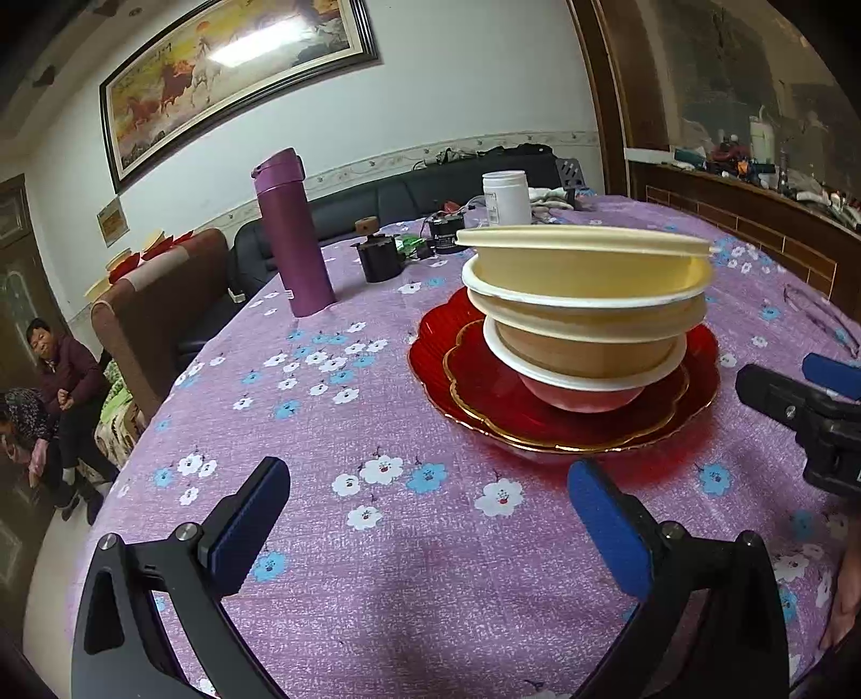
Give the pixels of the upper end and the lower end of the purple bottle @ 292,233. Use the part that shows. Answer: 273,152 and 315,313
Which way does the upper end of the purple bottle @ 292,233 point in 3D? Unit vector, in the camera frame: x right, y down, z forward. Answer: (-0.19, -0.89, -0.42)
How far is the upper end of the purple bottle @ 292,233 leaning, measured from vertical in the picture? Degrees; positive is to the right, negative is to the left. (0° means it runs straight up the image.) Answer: -15
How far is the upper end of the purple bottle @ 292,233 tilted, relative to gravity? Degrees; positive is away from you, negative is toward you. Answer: 6
